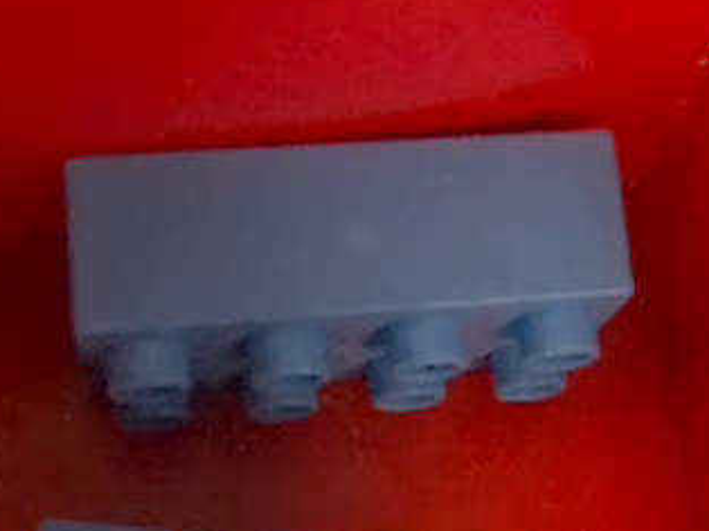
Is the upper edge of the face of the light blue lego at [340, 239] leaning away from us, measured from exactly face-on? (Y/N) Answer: Y
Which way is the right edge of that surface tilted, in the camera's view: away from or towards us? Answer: away
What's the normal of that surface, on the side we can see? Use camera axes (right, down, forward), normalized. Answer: (0.15, -0.21, -0.97)
